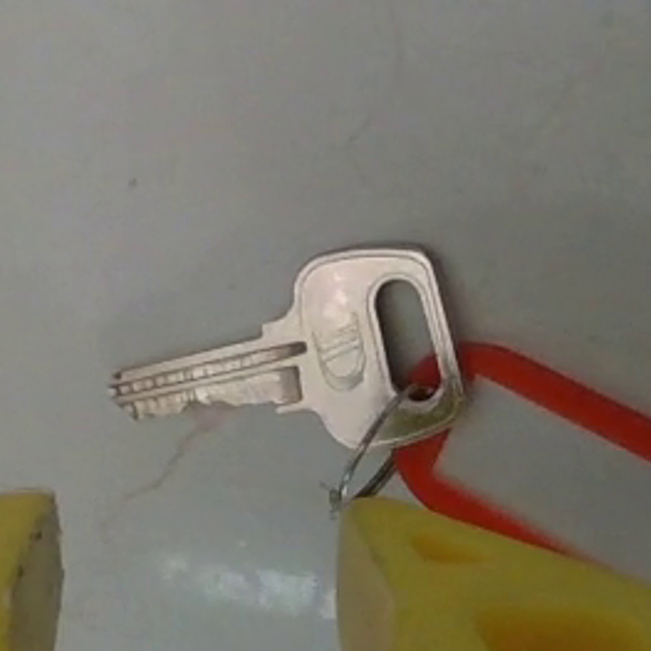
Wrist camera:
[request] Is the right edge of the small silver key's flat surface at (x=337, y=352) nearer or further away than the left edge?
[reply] Nearer
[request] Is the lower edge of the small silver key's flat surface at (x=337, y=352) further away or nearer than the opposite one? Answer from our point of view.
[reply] Further away
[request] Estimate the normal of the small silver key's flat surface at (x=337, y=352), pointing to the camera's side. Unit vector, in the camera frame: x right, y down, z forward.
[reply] (-0.41, 0.32, -0.85)
